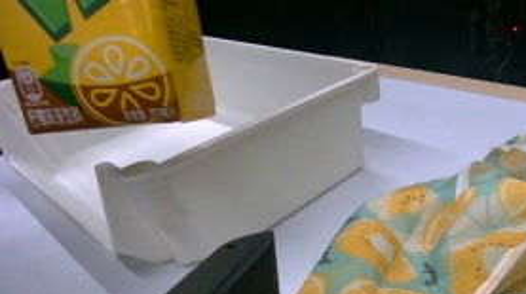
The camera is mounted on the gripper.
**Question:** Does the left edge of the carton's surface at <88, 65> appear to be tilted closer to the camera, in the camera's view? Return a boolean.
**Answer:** false

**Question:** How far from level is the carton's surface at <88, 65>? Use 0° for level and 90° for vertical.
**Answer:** 65 deg

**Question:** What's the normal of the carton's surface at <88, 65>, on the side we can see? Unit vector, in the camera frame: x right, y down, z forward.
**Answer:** x=-0.27, y=0.04, z=-0.96

